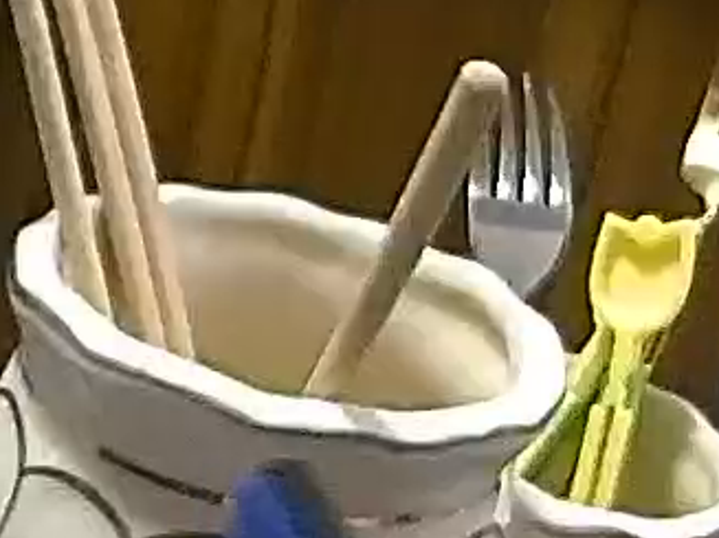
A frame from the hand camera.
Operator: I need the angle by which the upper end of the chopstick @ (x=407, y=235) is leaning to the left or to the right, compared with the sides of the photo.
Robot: 28° to the right
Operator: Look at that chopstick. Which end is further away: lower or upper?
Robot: the lower end
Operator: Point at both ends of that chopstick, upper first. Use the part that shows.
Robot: (x=493, y=64) and (x=315, y=402)
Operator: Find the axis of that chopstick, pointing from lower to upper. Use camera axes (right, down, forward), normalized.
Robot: x=0.34, y=-0.64, z=-0.69
